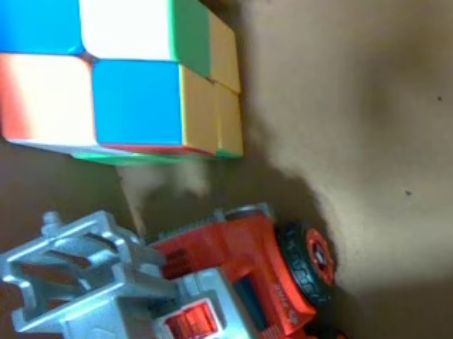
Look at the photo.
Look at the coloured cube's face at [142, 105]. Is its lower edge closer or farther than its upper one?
closer
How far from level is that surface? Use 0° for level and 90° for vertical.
2°
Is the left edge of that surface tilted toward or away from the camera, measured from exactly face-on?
away from the camera
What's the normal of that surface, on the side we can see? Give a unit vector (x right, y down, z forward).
(-0.32, -0.08, -0.94)
